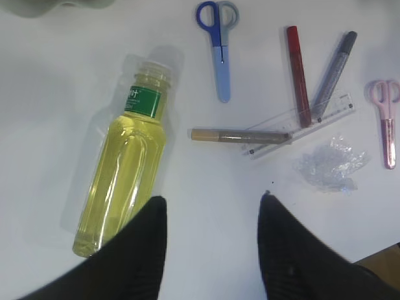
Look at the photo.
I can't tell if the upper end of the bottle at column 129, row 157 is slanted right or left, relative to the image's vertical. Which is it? right
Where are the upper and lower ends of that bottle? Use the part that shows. column 160, row 65 and column 95, row 259
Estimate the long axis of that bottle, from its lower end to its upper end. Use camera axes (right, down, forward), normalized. (0.29, -0.95, 0.09)
